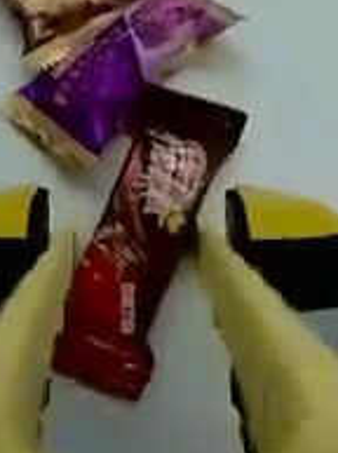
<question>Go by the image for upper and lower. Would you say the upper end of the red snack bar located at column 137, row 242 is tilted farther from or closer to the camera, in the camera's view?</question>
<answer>Farther from the camera</answer>
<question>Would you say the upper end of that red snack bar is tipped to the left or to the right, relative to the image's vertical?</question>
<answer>To the right</answer>
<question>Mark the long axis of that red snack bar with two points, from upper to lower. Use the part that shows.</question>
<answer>column 193, row 96 and column 76, row 382</answer>
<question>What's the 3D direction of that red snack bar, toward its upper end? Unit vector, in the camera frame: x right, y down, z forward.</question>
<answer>(0.33, -0.92, 0.22)</answer>
